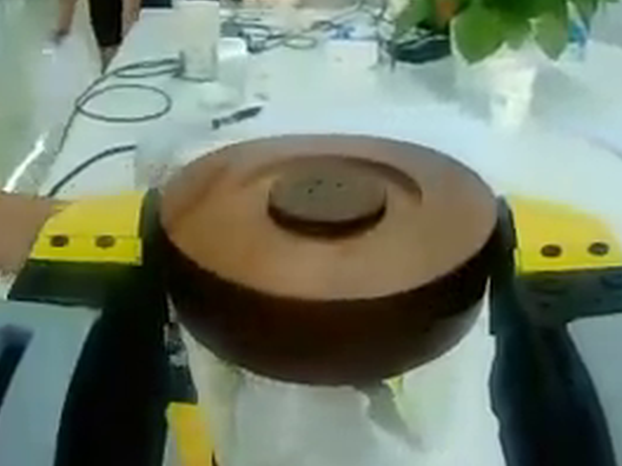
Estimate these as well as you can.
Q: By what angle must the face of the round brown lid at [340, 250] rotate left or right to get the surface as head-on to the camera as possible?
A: turn it left by 4 degrees
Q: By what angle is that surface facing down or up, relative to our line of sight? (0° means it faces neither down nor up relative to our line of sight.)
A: up by 46 degrees
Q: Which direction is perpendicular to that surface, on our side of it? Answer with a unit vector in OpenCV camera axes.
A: [0.02, -0.74, -0.67]
